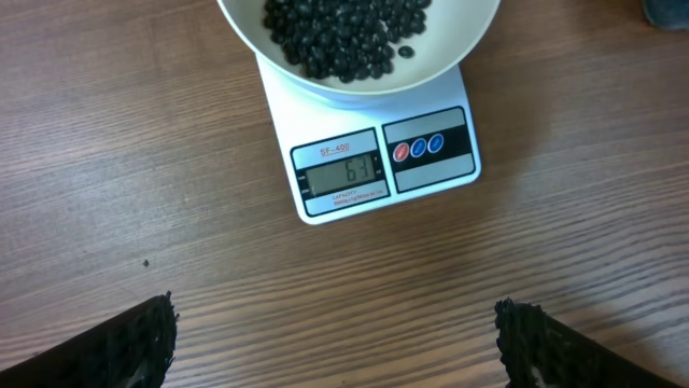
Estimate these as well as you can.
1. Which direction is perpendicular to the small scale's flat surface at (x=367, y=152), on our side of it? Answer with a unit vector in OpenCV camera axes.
x=0.10, y=0.08, z=-0.99
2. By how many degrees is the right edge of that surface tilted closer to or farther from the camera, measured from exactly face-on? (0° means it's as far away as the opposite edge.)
farther from the camera by 10 degrees
